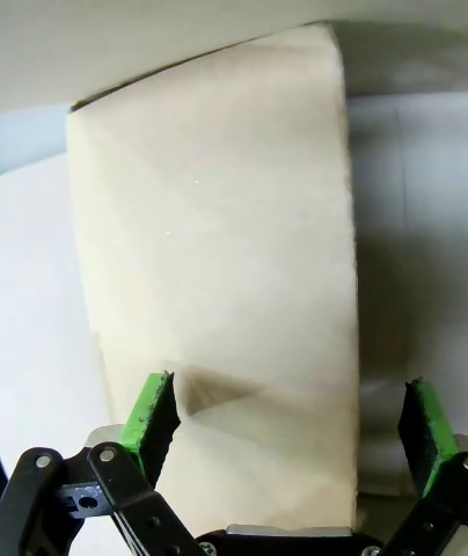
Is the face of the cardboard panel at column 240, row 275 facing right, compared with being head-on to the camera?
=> No
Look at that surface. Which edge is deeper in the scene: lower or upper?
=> The lower edge
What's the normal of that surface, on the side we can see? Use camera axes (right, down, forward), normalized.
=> (-0.50, 0.21, -0.84)
